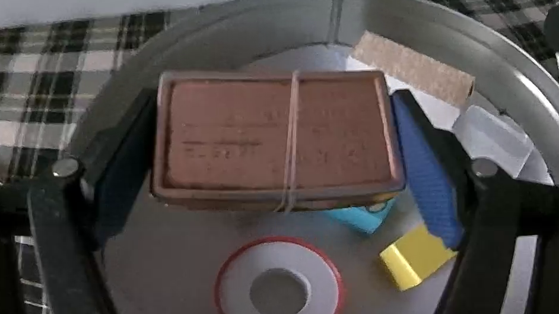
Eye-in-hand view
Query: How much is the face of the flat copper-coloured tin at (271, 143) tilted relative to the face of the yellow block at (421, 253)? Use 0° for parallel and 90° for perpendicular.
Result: 9 deg
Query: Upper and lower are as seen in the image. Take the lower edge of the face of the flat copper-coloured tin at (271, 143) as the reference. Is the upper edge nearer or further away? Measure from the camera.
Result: Further away
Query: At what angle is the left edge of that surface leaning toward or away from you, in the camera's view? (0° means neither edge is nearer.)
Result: 1 deg toward me
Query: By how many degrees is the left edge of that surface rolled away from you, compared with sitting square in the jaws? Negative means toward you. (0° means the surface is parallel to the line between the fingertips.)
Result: -1
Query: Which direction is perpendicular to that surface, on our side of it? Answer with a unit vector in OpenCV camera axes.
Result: x=0.04, y=-0.27, z=-0.96
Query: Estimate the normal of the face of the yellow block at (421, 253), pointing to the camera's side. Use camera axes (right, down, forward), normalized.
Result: x=0.03, y=-0.41, z=-0.91
